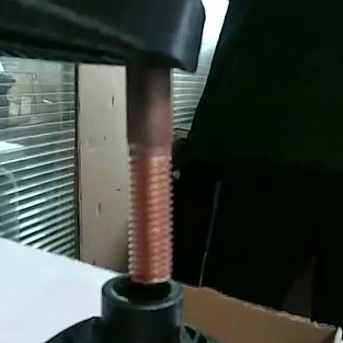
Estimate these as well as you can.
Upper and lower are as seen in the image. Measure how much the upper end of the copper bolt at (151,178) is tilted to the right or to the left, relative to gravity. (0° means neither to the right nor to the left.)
4 degrees left

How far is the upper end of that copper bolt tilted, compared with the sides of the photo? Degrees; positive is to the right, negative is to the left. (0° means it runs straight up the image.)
1

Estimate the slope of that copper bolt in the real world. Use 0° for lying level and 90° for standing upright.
83 degrees

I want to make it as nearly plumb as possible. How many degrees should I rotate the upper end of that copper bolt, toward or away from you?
turn it 6 degrees toward me

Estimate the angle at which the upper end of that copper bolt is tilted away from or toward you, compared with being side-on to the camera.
9 degrees toward

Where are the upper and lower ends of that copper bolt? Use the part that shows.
(153,66) and (150,282)

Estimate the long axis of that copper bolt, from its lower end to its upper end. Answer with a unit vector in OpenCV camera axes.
[0.02, -0.99, -0.13]

